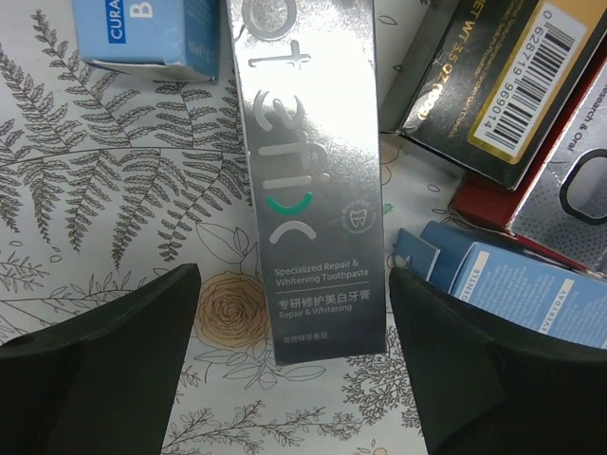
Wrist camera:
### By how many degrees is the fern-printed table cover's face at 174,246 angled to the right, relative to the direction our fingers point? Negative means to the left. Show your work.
Normal (right, down, forward): (0.09, 0.26, -0.96)
Fingers: (-0.01, -0.76, 0.65)
Result: 6

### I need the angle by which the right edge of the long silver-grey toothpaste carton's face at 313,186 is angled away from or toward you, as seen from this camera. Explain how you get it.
Normal (right, down, forward): (0.10, 0.25, -0.96)
Result: Away by 7°

